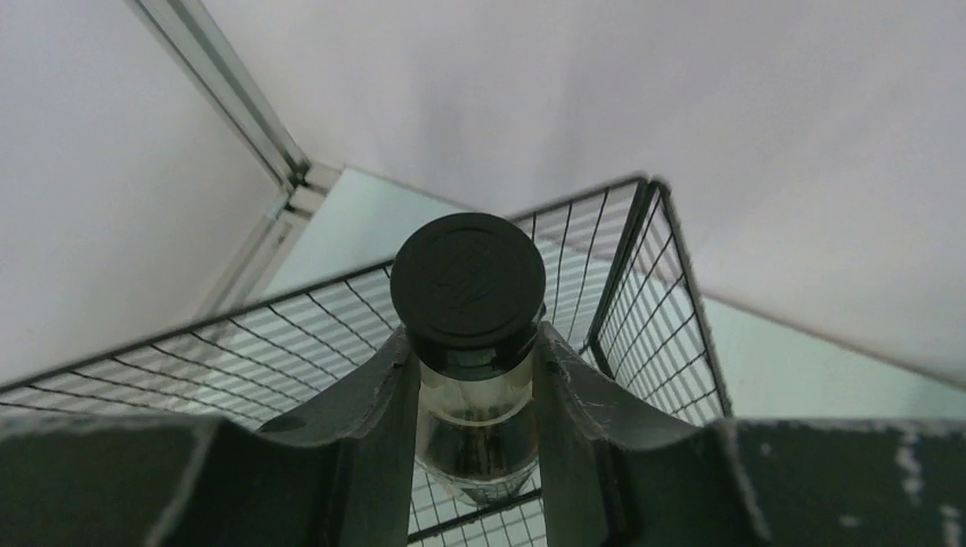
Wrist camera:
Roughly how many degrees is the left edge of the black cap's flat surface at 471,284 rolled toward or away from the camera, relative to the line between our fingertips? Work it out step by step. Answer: Normal (right, down, forward): (0.01, -0.45, -0.89)
Line between the fingertips: (1.00, -0.01, -0.01)
Result: Toward by 1°.
